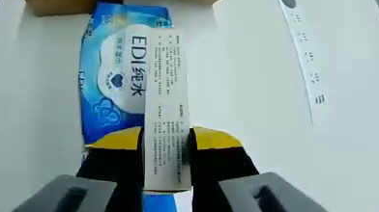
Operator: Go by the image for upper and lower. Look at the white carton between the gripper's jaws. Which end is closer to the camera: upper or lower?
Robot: Lower.
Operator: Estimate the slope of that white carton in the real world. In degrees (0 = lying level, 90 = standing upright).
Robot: 15 degrees.
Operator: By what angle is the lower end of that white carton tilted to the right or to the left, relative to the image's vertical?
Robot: Left by 1 degree.
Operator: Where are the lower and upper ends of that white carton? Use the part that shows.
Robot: (165, 191) and (167, 29)
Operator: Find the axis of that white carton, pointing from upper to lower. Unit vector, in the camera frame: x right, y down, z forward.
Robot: [0.05, 0.92, -0.38]
